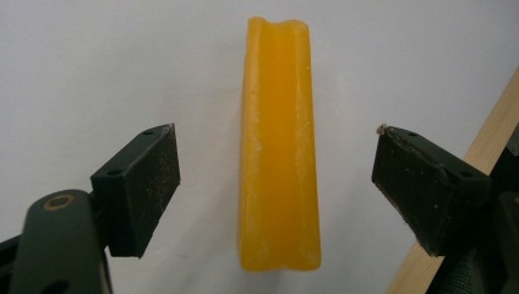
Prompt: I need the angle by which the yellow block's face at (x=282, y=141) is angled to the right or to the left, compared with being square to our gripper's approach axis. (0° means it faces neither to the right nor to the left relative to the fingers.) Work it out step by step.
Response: Normal (right, down, forward): [0.07, -0.26, -0.96]
Fingers: [0.00, -0.30, 0.95]
Result: Right by 5°.

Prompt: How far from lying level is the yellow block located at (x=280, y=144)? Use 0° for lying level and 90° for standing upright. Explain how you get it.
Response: Ends: upper (x=279, y=16); lower (x=280, y=270)
Axis, lower to upper (right, down, forward): [0.02, -0.97, 0.26]
Up: [0.10, -0.27, -0.96]
Result: 1°.

